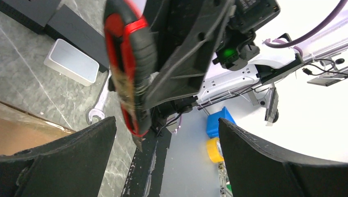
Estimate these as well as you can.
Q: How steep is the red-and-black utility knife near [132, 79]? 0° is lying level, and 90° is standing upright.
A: 42 degrees
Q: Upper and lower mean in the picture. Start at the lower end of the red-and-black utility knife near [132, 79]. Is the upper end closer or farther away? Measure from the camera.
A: Closer
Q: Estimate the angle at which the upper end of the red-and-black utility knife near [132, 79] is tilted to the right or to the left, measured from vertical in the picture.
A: Left by 6 degrees
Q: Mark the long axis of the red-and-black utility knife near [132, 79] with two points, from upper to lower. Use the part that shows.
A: [123, 0] and [140, 150]
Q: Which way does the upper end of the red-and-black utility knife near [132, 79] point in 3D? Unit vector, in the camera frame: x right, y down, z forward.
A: [0.09, -0.66, -0.75]
